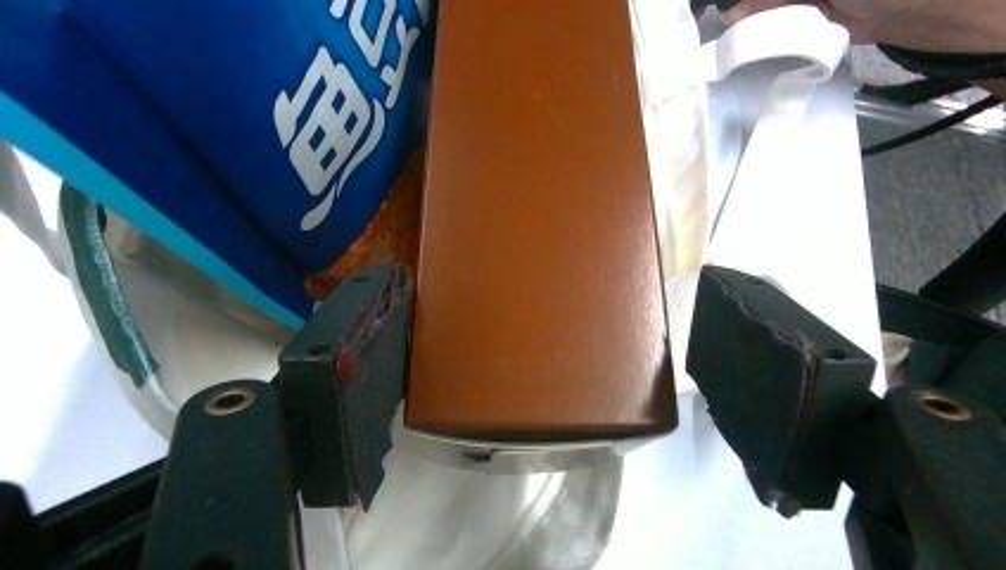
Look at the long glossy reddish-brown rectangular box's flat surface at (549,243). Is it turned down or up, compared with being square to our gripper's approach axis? Up
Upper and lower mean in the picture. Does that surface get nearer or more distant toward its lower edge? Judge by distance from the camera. Nearer
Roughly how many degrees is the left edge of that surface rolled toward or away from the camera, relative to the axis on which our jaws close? 0 degrees
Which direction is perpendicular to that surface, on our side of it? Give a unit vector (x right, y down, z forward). x=-0.01, y=-0.38, z=-0.93
